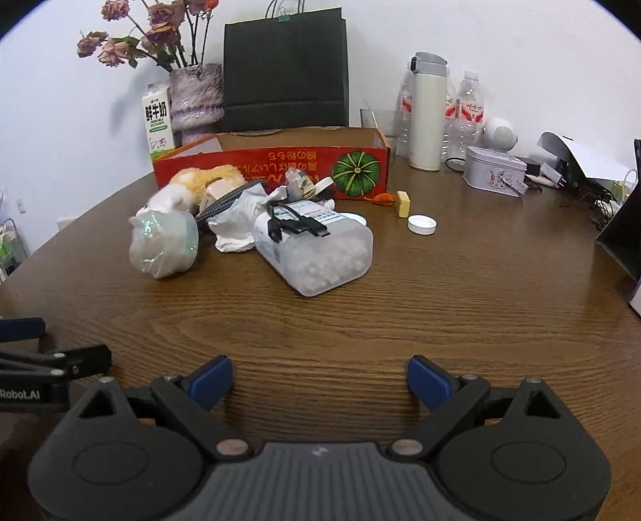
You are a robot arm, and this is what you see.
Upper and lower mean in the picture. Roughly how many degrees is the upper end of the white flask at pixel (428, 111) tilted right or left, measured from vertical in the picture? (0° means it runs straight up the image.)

Right by 4 deg.

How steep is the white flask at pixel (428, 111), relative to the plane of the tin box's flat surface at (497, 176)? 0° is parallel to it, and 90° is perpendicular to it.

4 deg.

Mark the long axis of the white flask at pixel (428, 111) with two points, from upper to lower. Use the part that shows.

(431, 53) and (422, 170)

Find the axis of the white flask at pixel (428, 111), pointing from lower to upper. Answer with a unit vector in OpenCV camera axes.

x=-0.01, y=-0.84, z=-0.54

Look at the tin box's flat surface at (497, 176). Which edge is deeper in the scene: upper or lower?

Lower.

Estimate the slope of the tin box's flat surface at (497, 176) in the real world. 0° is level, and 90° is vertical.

87 deg.

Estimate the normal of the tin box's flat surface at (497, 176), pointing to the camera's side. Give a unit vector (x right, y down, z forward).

x=-0.25, y=0.47, z=-0.85

